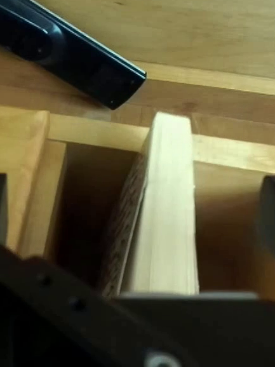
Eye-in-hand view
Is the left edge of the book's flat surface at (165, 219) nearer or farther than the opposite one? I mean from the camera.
nearer
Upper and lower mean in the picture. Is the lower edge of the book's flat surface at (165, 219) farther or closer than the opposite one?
closer
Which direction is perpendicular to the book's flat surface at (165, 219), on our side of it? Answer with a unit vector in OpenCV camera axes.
x=0.17, y=-0.48, z=-0.86
